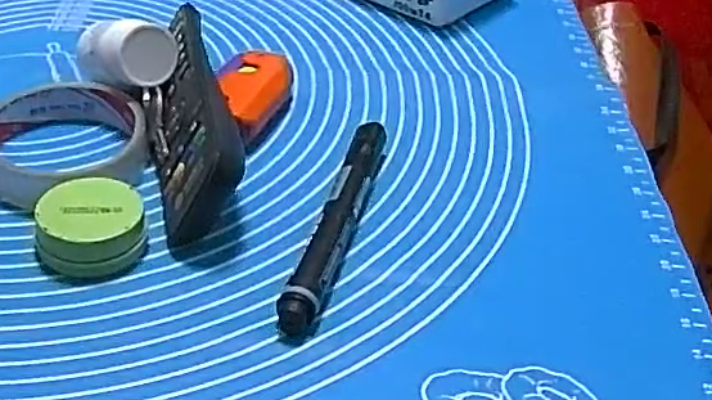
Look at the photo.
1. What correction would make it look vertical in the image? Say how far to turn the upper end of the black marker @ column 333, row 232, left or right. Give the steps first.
Ends: upper column 379, row 122; lower column 287, row 342
Result: turn it 23° left
